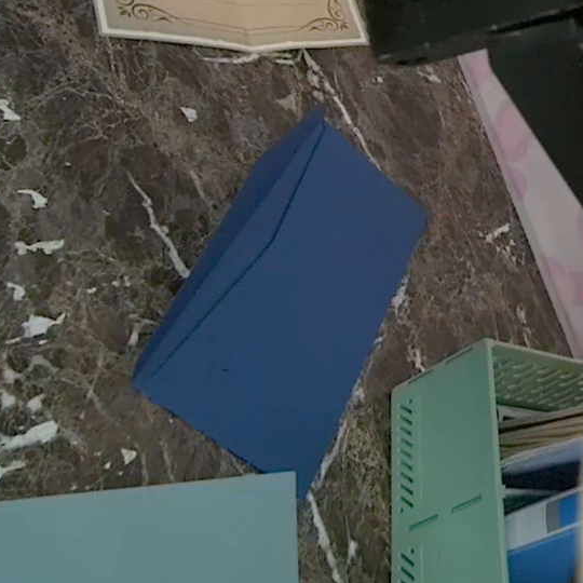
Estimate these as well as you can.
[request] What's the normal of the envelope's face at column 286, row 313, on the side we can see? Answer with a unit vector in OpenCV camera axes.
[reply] [0.54, -0.35, -0.77]
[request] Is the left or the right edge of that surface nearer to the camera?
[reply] the left edge
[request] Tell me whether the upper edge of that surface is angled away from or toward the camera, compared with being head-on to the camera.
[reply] away
